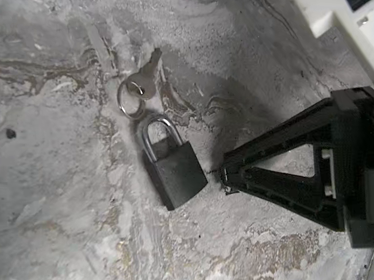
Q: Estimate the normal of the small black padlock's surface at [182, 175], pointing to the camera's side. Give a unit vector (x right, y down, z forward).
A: x=0.51, y=-0.17, z=-0.84
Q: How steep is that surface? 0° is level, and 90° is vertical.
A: 7 degrees.
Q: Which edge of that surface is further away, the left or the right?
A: Right.
